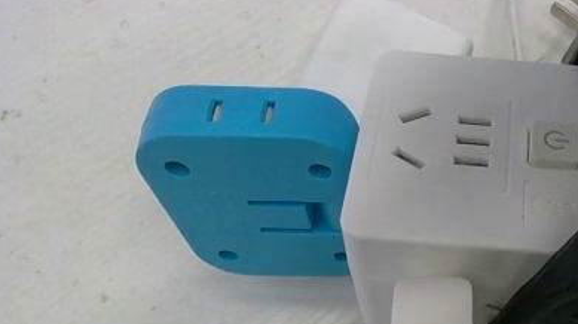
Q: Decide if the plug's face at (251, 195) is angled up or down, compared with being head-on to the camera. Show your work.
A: Normal (right, down, forward): x=-0.12, y=0.75, z=-0.65
Result: Down
